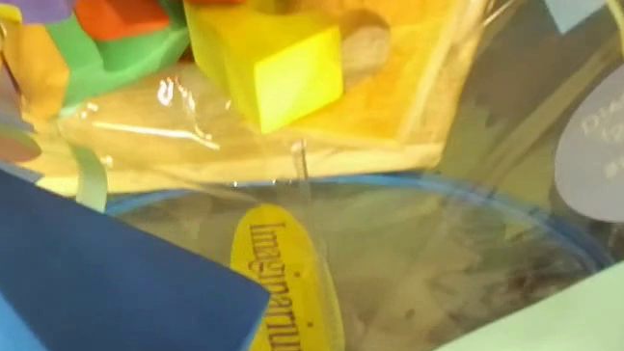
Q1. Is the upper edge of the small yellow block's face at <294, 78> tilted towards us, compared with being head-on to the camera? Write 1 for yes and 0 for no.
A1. 1

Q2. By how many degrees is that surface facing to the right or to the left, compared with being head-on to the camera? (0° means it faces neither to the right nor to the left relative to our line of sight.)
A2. 37° right

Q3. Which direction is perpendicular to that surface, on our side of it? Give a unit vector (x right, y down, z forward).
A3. [0.55, 0.51, -0.66]

